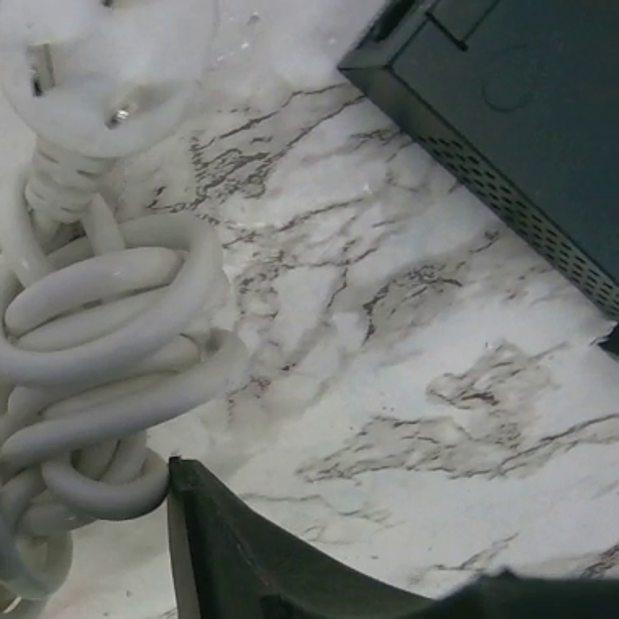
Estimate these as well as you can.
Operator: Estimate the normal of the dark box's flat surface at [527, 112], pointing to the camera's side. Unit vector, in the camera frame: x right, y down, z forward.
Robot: (0.28, 0.31, -0.91)
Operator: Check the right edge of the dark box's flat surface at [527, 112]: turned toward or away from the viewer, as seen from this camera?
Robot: Away
